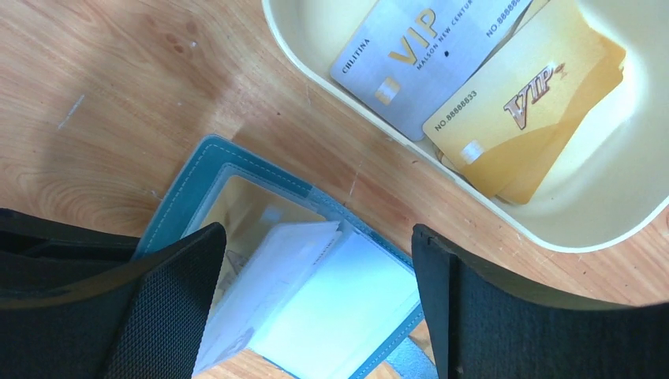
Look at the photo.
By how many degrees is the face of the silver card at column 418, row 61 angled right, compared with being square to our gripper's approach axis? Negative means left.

2

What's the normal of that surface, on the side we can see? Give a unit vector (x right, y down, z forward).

[0.04, 0.29, -0.96]

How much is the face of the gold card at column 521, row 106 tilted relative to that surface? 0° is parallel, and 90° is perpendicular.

1 degree

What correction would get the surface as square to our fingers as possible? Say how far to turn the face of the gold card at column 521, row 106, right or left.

turn it left by 3 degrees

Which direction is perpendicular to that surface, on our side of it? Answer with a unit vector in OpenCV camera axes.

[0.05, 0.29, -0.96]

